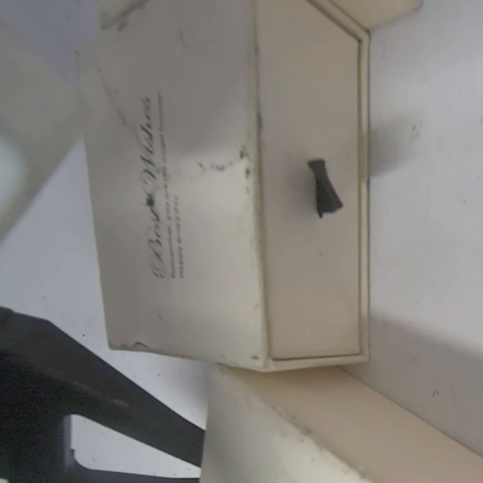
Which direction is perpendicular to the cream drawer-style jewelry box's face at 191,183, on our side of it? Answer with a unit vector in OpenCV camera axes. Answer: x=-0.78, y=-0.08, z=-0.62
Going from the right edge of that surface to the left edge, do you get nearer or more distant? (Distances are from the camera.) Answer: more distant
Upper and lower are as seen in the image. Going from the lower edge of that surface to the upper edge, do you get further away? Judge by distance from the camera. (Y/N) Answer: Y
